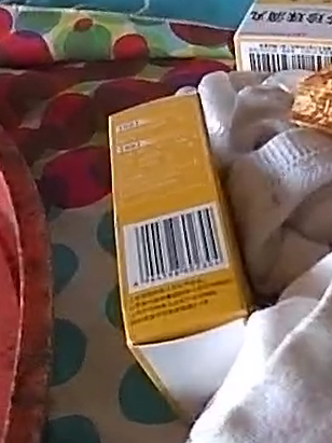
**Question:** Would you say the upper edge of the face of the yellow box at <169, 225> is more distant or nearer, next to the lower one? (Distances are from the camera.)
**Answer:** More distant

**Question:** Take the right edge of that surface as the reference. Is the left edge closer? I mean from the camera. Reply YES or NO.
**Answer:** NO

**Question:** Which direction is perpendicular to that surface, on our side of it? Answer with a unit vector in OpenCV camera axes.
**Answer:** x=-0.27, y=-0.62, z=-0.74

